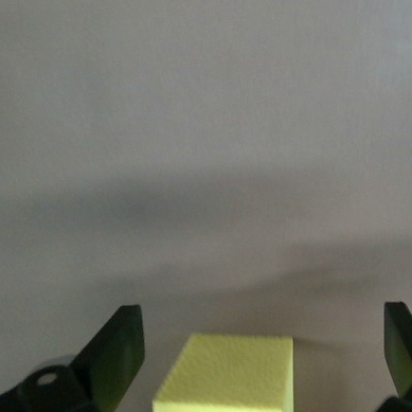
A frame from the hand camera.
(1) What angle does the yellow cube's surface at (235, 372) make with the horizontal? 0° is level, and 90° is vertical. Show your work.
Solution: Normal (right, down, forward): (0.02, -0.99, -0.14)
Up: (-0.29, 0.22, -0.93)
Result: 85°
